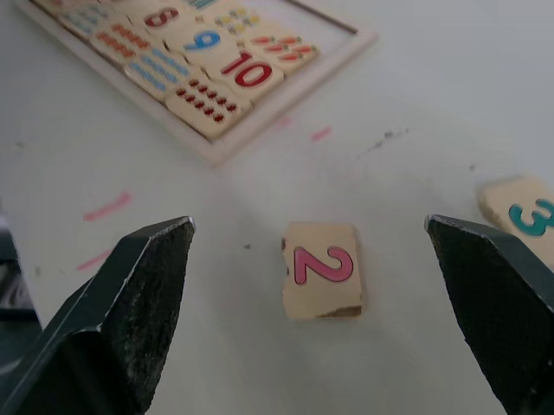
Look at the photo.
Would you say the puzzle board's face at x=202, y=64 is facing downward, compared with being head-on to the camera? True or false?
false
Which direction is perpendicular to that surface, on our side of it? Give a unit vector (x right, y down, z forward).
(-0.03, -0.50, -0.87)
